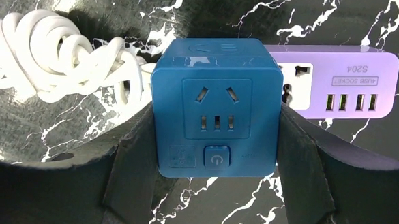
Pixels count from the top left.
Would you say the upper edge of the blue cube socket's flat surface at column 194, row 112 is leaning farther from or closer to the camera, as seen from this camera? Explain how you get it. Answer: Normal (right, down, forward): [-0.07, 0.44, -0.90]
Result: Closer.
